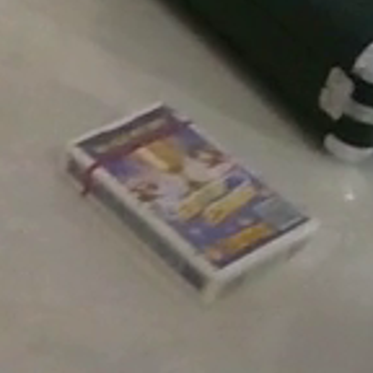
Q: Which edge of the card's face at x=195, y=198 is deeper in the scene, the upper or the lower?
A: The upper edge
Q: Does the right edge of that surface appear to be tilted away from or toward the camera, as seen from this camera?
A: Away from the camera
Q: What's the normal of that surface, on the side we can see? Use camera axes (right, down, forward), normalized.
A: [0.21, -0.71, -0.67]
